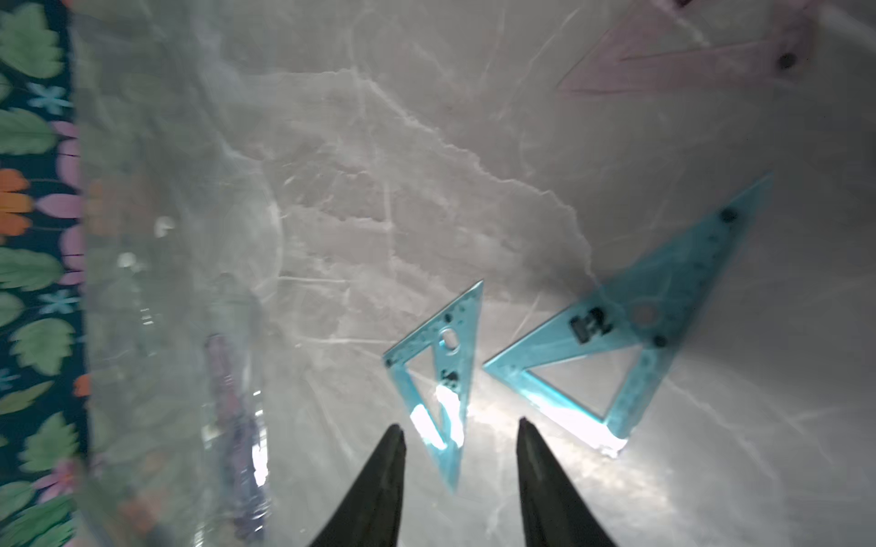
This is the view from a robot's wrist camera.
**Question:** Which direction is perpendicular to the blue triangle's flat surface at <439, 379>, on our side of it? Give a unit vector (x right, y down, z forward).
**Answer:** (-0.47, 0.10, -0.88)

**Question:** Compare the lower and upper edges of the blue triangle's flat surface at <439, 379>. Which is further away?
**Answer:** The lower edge.

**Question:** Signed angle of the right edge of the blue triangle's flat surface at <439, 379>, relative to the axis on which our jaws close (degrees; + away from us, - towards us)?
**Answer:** -26

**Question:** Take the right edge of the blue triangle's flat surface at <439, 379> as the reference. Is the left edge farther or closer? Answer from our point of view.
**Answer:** Farther.

